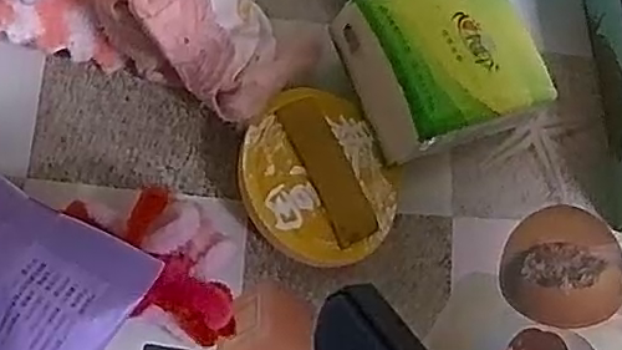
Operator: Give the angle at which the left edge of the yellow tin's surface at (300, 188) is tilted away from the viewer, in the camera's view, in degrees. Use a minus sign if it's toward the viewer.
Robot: -14
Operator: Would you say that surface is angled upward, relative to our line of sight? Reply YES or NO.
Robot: YES
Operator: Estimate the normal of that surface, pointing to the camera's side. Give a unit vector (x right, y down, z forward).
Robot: x=0.24, y=-0.30, z=-0.92
